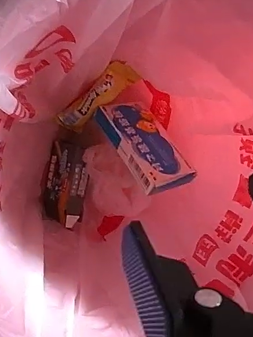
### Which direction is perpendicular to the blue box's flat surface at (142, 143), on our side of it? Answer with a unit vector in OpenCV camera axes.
(0.31, -0.55, -0.78)

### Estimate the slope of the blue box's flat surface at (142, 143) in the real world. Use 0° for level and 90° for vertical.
41 degrees

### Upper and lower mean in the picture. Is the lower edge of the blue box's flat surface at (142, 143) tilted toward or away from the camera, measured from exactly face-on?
toward the camera

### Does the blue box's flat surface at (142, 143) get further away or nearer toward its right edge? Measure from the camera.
further away

